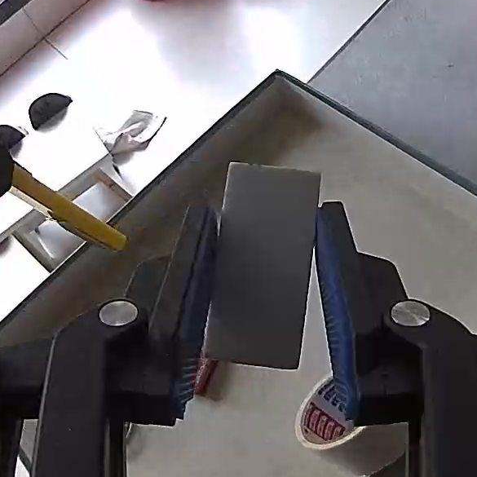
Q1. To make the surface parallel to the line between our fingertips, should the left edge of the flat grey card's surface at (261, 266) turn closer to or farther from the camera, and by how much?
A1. turn it farther from the camera by 2°

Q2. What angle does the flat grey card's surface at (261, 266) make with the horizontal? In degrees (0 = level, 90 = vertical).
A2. 25°

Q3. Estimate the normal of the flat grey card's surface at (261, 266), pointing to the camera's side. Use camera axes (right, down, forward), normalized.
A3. [-0.02, -0.02, -1.00]

